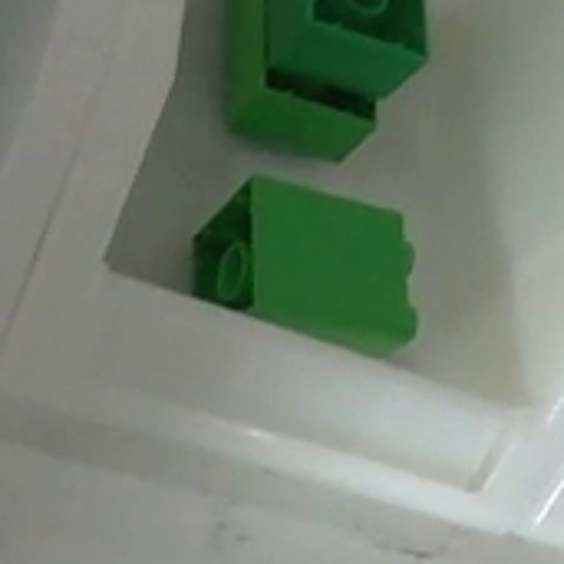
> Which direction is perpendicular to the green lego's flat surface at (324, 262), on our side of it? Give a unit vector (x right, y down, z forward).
x=0.47, y=-0.38, z=-0.79
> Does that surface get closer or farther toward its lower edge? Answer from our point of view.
closer
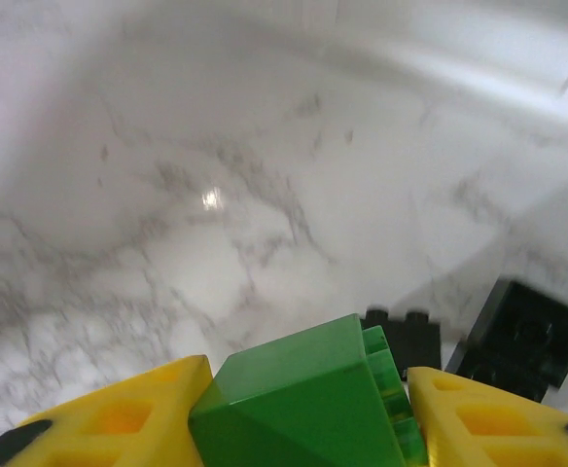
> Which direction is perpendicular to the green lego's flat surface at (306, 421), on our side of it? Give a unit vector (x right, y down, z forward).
x=-0.08, y=0.11, z=-0.99
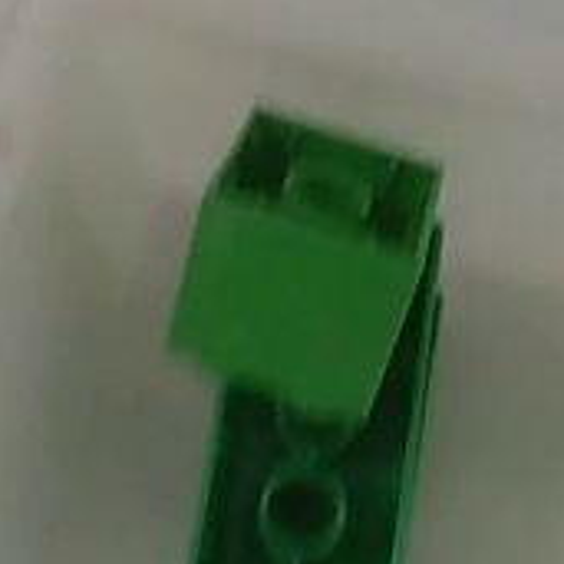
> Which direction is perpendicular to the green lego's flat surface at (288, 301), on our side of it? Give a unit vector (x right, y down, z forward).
x=-0.23, y=0.45, z=-0.86
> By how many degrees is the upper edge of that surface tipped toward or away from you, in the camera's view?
29 deg toward
